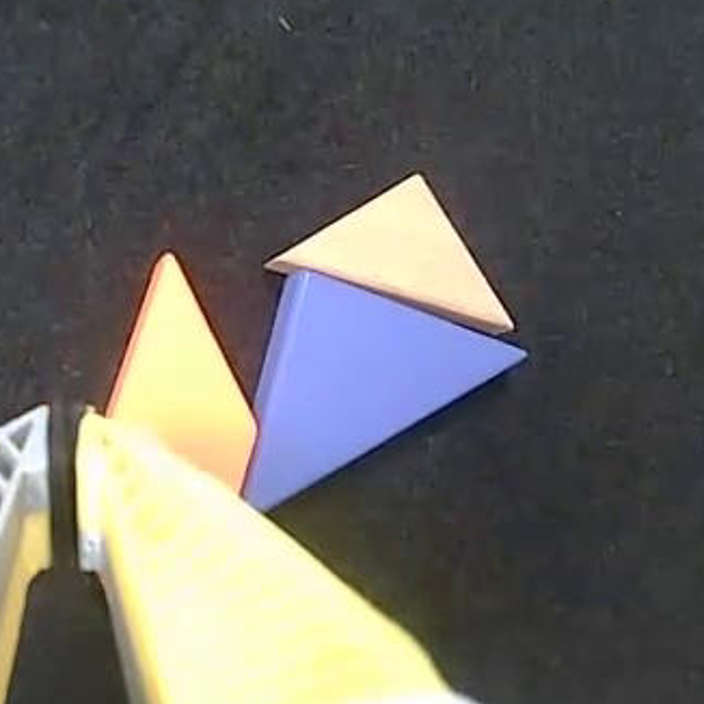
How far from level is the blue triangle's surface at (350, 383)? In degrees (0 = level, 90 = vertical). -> 1 degree.
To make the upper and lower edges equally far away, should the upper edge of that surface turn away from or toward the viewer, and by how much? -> Turn it 7 degrees toward the viewer.
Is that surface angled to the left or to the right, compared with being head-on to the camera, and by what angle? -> 27 degrees to the right.
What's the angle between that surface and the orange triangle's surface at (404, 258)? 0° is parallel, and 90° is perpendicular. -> 3 degrees.
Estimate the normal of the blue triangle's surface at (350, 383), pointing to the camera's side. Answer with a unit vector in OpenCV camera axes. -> (0.45, -0.13, -0.88)
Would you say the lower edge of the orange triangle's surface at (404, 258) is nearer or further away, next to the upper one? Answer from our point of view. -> Nearer.
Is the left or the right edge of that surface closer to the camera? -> The left edge.
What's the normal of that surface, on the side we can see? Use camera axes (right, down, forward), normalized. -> (0.40, -0.11, -0.91)
